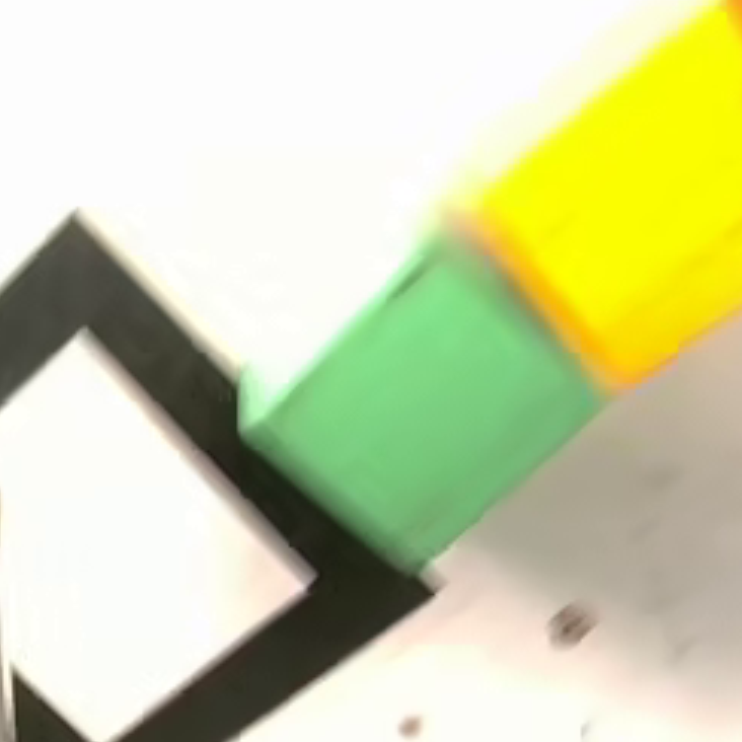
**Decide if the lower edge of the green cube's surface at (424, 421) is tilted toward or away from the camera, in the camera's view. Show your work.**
Normal (right, down, forward): x=0.10, y=0.27, z=-0.96
Result: Away from the camera

